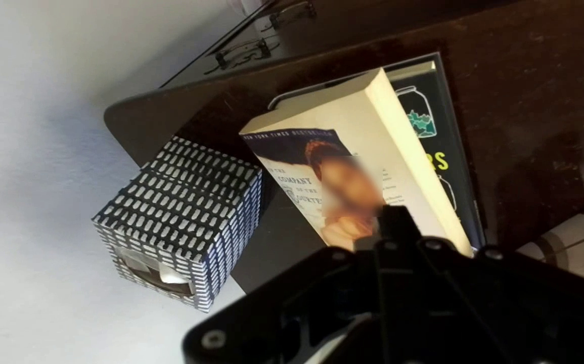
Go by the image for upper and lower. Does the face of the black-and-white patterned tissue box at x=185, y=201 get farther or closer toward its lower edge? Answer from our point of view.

Closer

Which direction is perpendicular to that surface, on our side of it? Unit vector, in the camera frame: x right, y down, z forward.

(0.09, -0.64, -0.77)

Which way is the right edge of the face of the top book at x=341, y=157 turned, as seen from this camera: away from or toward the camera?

Toward the camera

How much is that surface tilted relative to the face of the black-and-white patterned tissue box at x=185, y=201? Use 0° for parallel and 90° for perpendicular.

87 degrees

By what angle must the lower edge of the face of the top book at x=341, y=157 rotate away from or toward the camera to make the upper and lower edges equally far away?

Turn it 38 degrees toward the camera

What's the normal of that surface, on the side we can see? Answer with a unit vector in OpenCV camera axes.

(-0.46, 0.62, -0.64)

